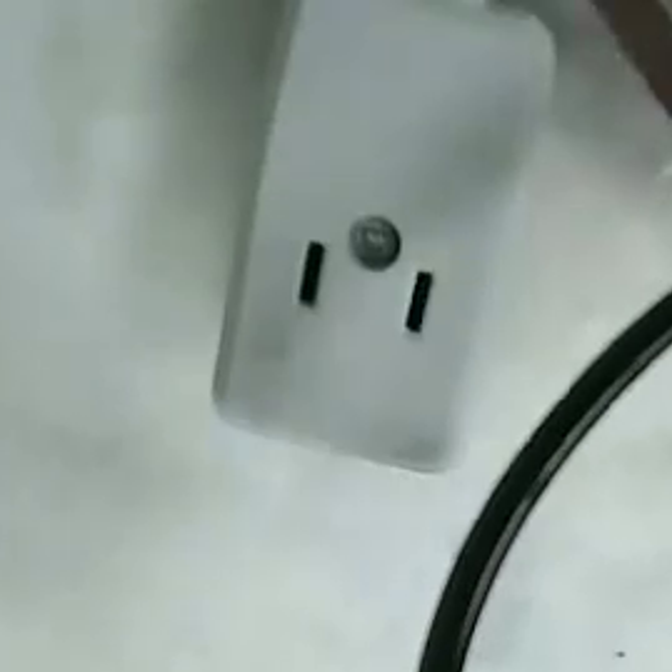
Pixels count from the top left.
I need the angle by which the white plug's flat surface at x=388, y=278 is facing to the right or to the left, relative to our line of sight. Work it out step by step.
Normal (right, down, forward): x=-0.14, y=0.18, z=-0.97
Result: To the left by 6 deg
